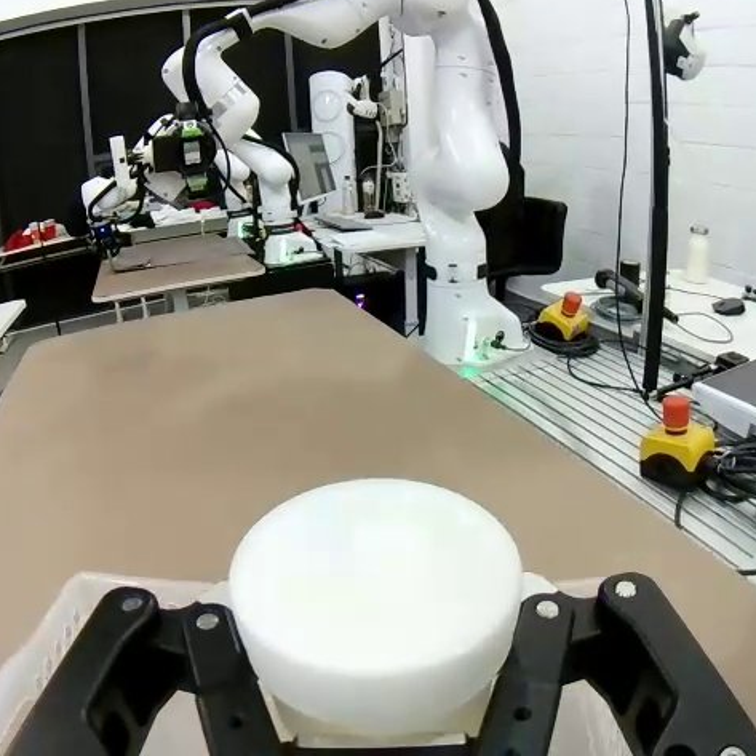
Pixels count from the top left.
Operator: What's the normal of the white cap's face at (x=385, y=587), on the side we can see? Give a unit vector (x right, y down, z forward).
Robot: [-0.09, -0.90, -0.42]
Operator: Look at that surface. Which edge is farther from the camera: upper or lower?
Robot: upper
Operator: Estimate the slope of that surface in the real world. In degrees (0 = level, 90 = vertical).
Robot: 3 degrees
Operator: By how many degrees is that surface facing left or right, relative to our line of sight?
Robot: 7 degrees left
